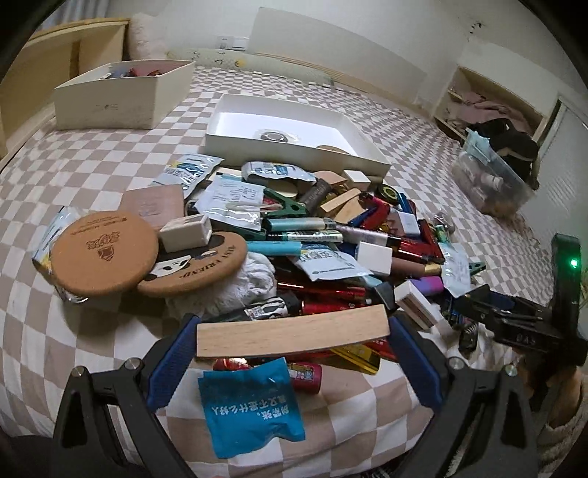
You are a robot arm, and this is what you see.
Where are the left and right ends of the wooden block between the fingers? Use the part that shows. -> 195,342 and 387,319
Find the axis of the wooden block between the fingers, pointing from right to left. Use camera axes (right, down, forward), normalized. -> x=-0.99, y=0.09, z=-0.10
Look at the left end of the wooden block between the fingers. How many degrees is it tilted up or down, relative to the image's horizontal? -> down by 7°
